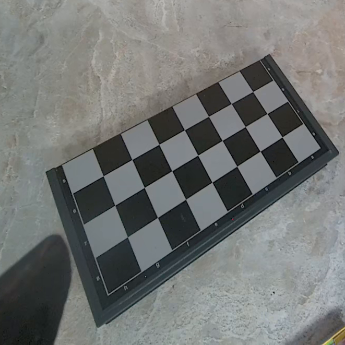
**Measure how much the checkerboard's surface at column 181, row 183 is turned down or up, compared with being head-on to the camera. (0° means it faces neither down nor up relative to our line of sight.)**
12° up

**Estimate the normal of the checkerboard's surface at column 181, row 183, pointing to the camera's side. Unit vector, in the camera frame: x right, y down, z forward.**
[-0.05, -0.24, -0.97]

